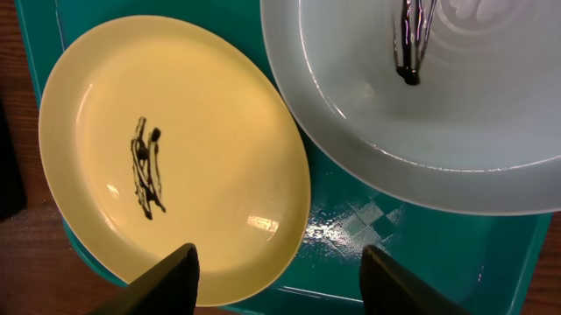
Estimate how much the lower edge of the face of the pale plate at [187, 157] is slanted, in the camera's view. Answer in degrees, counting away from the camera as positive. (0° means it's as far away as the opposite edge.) 20
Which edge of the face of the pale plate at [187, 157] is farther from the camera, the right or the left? Left.
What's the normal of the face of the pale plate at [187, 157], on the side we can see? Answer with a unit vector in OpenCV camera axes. (-0.24, 0.30, -0.93)
